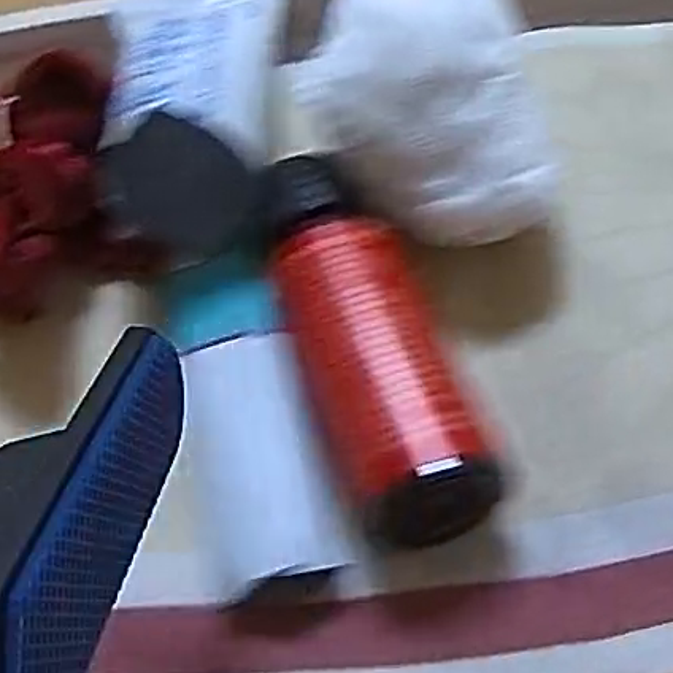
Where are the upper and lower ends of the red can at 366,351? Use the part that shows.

288,159 and 449,539

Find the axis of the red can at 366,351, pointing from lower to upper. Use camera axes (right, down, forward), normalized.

(-0.31, -0.79, 0.52)

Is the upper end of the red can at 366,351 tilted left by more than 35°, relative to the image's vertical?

no

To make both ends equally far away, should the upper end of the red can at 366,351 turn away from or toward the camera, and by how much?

turn it toward the camera by 32°

